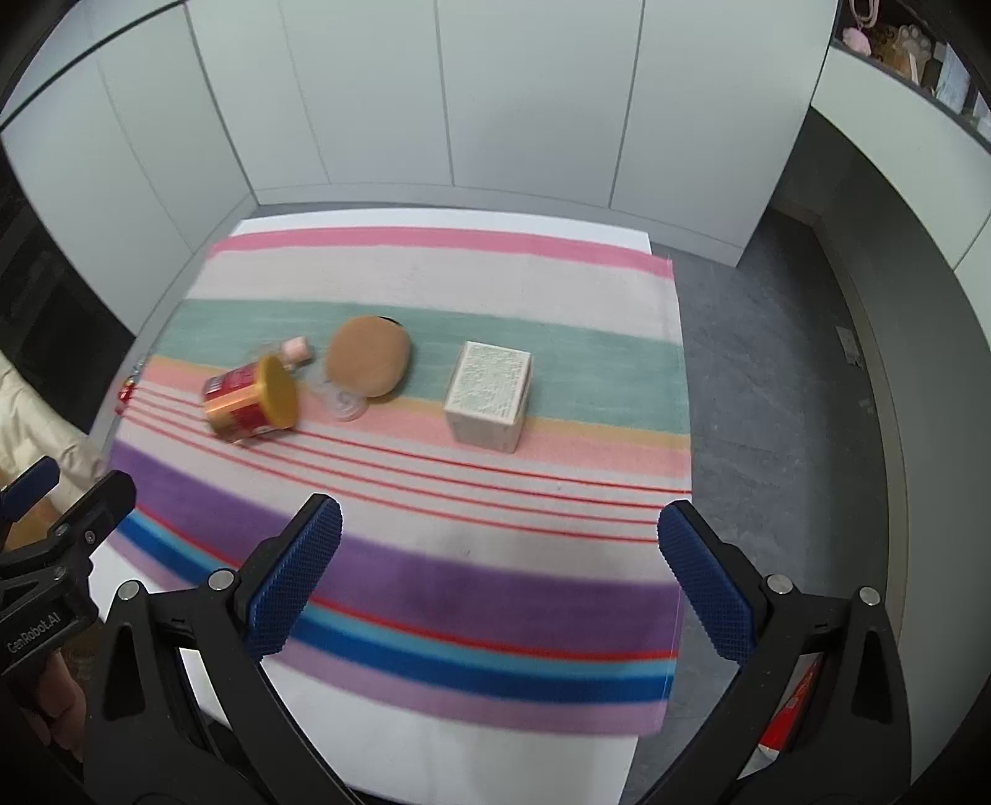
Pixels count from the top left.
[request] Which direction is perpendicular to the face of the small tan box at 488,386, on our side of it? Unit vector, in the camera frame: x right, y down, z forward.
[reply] [-0.04, -0.43, -0.90]
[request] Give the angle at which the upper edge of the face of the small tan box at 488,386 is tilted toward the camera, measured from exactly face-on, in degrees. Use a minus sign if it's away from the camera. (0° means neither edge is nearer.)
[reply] -28
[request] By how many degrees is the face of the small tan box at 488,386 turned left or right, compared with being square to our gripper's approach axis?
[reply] left by 3 degrees
